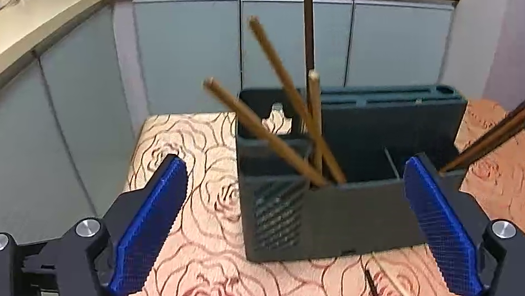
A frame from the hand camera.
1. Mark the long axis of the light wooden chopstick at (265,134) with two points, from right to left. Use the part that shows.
(325,187) and (206,78)
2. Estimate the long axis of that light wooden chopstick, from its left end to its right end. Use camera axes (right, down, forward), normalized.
[0.52, 0.44, 0.73]
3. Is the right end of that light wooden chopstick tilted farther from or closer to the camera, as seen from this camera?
farther
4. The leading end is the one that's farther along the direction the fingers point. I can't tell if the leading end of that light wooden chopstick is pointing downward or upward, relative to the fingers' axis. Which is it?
down
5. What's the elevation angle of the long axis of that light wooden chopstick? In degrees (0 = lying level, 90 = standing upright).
54 degrees
